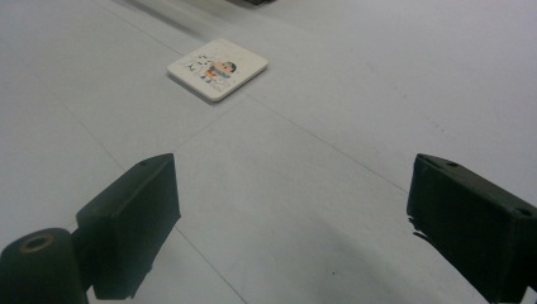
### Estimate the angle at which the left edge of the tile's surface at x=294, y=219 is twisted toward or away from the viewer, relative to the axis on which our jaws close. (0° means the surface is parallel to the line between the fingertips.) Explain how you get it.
Normal (right, down, forward): x=-0.01, y=-0.59, z=-0.81
Line between the fingertips: x=1.00, y=0.01, z=0.01
Result: 1 degree away

